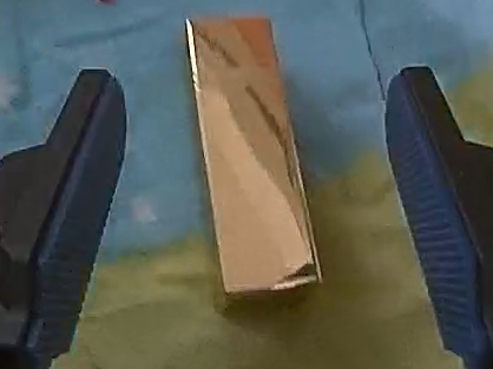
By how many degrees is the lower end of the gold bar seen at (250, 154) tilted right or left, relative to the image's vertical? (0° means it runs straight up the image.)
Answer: 11 degrees right
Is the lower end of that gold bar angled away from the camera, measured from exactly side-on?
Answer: no
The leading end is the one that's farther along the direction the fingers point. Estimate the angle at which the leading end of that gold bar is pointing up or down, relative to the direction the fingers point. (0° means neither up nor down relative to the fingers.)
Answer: 33 degrees up
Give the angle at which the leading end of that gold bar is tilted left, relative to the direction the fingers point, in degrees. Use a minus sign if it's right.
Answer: 12
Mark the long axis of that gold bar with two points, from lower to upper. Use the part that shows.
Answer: (278, 292) and (224, 15)
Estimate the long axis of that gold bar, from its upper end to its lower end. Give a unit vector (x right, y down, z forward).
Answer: x=0.17, y=0.93, z=-0.32
